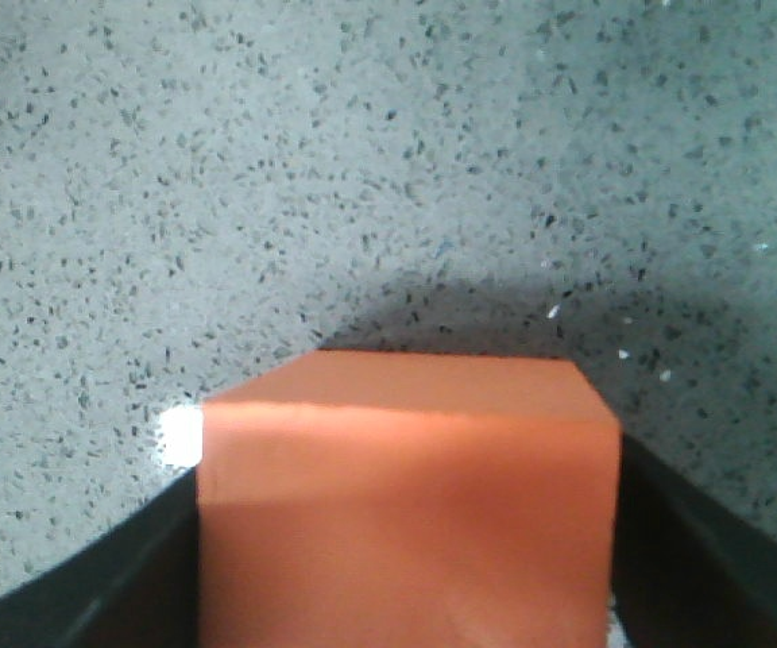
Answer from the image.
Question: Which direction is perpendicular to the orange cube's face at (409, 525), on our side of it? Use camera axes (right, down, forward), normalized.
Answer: (-0.12, 0.04, -0.99)

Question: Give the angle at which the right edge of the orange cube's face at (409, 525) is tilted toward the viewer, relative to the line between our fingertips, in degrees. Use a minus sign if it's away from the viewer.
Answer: 4

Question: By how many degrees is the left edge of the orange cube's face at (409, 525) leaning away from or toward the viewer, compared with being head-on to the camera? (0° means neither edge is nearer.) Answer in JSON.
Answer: {"direction": "away", "degrees": 6}

